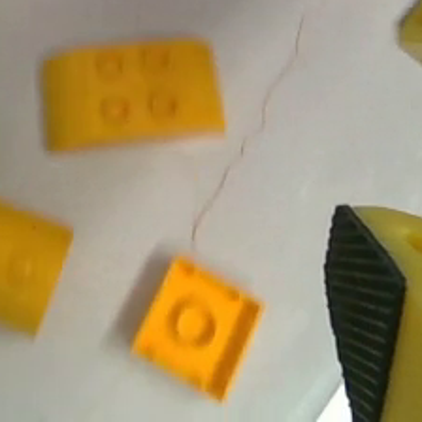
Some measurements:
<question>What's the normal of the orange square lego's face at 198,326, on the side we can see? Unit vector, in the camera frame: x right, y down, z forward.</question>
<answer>(0.19, -0.15, -0.97)</answer>
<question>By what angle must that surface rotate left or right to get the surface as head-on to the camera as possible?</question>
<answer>Turn it 10 degrees left</answer>
